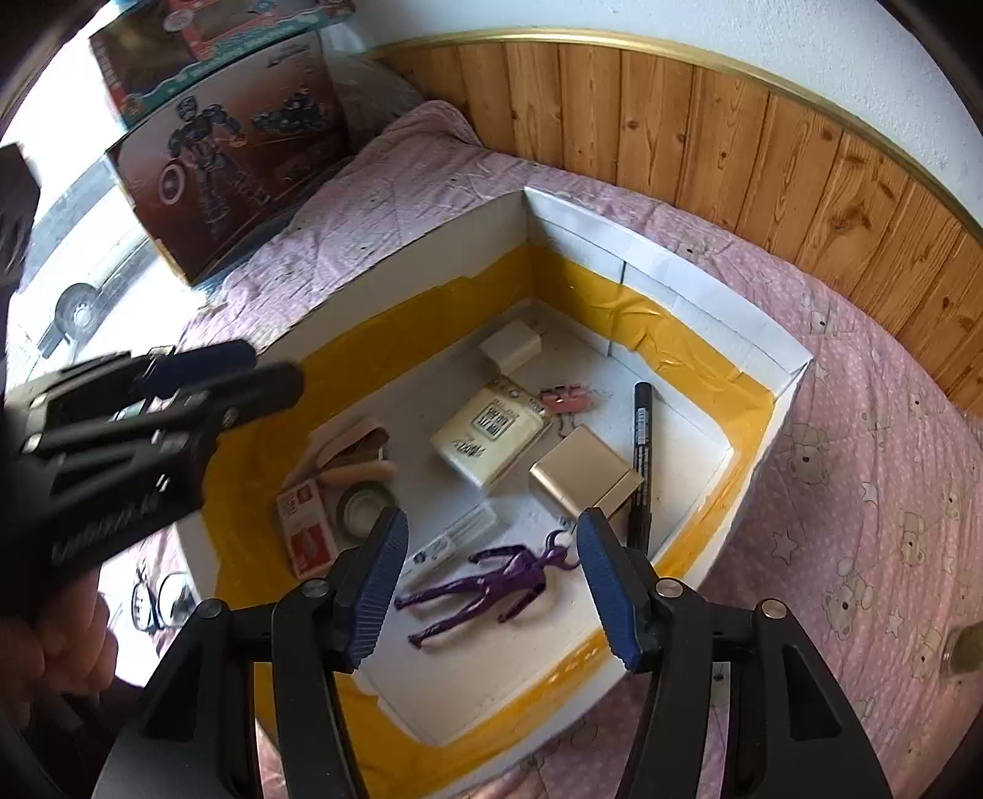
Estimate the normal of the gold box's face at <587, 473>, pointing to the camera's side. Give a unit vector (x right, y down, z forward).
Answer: x=-0.14, y=-0.51, z=-0.85
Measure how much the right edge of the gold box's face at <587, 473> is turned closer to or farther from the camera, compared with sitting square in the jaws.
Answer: closer to the camera by 8 degrees
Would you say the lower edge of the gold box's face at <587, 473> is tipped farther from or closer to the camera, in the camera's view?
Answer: closer to the camera
